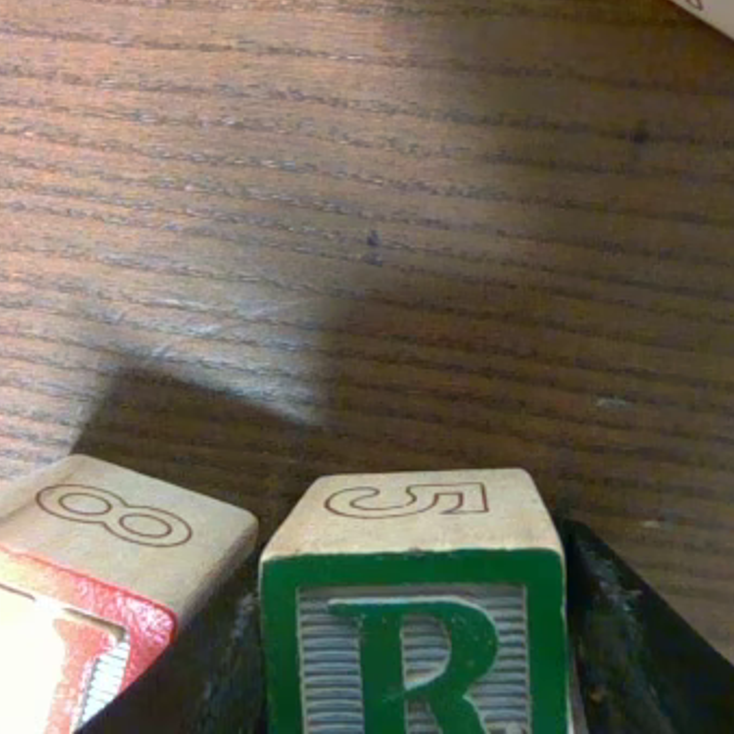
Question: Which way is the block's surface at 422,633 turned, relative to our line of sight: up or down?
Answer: Down

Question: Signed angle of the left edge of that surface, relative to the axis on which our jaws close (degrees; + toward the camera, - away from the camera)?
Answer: 1

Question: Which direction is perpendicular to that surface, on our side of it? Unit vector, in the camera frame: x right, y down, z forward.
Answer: [-0.06, 0.13, -0.99]

